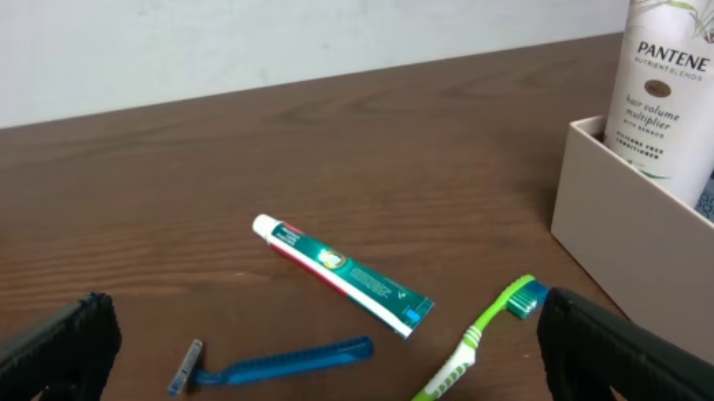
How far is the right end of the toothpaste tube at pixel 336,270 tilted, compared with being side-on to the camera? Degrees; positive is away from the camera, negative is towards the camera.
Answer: -26
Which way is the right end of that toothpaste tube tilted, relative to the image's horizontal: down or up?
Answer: Down
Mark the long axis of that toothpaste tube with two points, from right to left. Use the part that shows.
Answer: 423,323 and 256,220
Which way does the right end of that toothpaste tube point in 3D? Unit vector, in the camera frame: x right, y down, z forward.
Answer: x=0.80, y=0.39, z=-0.46
